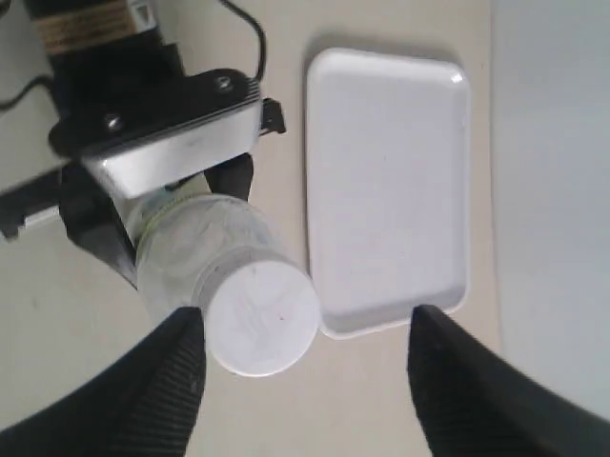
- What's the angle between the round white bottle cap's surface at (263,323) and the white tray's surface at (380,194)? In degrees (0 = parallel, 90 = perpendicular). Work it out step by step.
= Normal (right, down, forward): (0.45, 0.04, -0.89)
Other normal: (0.49, 0.09, -0.87)
Result: 4 deg
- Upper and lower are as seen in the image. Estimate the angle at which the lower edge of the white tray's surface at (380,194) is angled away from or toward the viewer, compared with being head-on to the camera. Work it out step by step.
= Normal (right, down, forward): (0.49, 0.09, -0.87)
Result: away from the viewer by 2 deg
